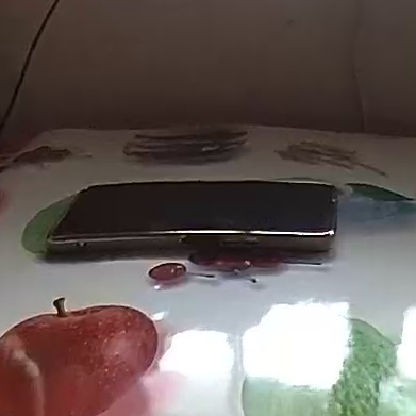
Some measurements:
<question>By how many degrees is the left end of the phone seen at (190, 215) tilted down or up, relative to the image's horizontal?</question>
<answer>down by 1°</answer>
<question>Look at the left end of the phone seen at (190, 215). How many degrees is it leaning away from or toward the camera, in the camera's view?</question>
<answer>away by 11°</answer>
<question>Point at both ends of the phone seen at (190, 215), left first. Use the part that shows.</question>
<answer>(45, 224) and (336, 217)</answer>
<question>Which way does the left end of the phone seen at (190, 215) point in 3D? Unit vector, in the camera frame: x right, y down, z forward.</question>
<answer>x=-0.99, y=-0.01, z=0.15</answer>
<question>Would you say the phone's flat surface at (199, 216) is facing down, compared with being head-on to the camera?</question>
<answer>no</answer>
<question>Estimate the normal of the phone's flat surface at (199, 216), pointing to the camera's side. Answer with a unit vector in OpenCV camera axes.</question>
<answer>x=-0.06, y=-0.89, z=-0.45</answer>
